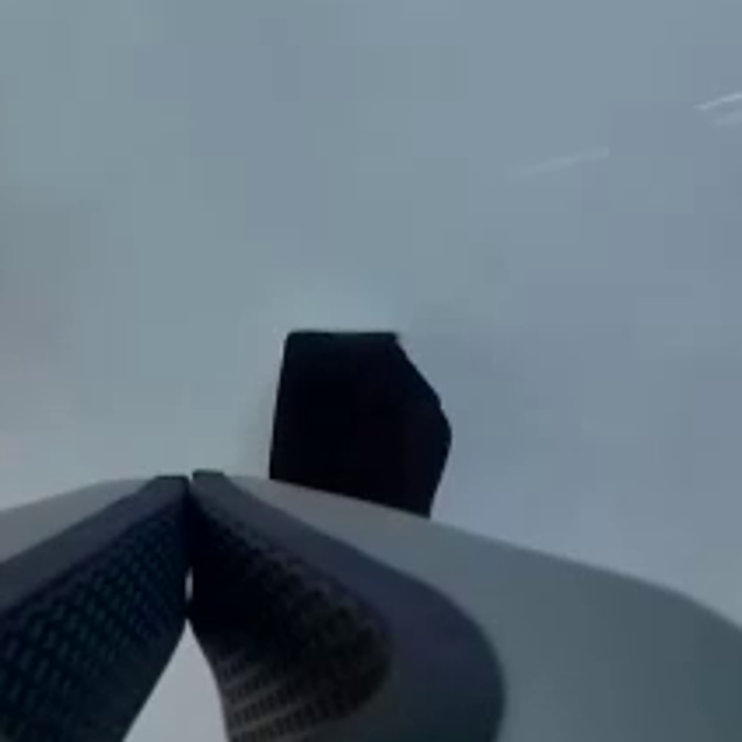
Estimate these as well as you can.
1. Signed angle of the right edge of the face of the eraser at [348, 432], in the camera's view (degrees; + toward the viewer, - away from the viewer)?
8
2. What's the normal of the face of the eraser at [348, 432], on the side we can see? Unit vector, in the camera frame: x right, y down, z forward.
(-0.10, -0.06, -0.99)
